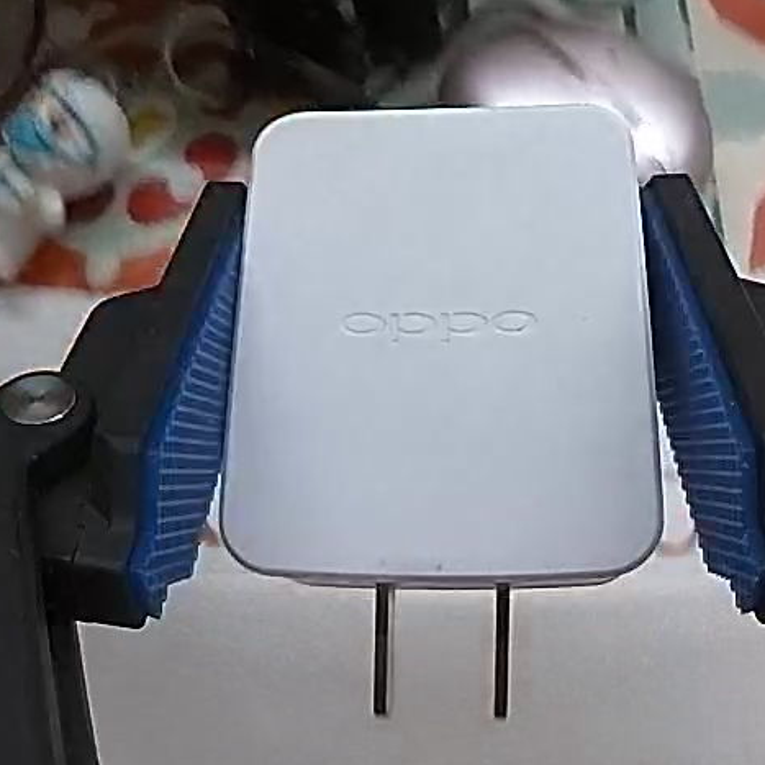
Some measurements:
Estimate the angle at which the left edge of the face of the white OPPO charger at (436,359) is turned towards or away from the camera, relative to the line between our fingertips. Away from the camera by 6°.
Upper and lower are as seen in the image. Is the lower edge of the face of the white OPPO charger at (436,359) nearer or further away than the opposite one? Nearer.
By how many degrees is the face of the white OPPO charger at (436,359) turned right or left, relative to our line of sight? Left by 6°.
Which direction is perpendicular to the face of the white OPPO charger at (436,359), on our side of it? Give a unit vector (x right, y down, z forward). [-0.15, -0.25, -0.96]
